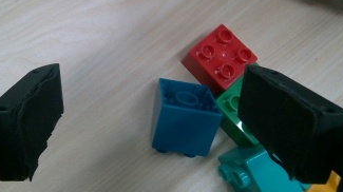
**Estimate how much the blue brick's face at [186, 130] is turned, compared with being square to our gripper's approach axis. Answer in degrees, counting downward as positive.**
4

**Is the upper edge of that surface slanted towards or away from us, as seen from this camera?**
Towards

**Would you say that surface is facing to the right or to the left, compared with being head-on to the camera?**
Right

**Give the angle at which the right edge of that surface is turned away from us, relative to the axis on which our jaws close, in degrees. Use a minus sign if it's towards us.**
-4

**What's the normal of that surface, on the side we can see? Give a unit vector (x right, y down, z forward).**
x=0.09, y=0.48, z=-0.87

